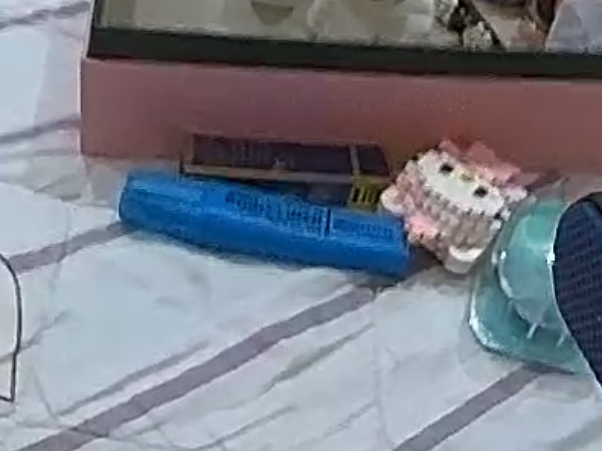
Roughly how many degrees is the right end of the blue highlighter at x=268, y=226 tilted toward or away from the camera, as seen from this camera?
away by 2°
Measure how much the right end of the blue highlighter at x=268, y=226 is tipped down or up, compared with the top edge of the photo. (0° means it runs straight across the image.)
down by 10°
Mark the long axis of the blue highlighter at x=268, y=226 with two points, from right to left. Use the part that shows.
x=417, y=251 and x=120, y=197
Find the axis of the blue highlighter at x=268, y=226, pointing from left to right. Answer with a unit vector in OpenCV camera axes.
[0.98, 0.18, 0.07]
